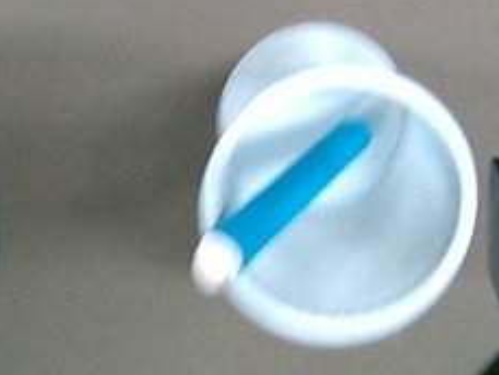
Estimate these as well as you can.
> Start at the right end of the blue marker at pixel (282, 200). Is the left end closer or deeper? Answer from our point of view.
Closer.
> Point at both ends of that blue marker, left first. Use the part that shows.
(193, 281) and (367, 123)
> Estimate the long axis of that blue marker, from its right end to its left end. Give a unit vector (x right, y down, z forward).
(-0.58, 0.46, -0.68)
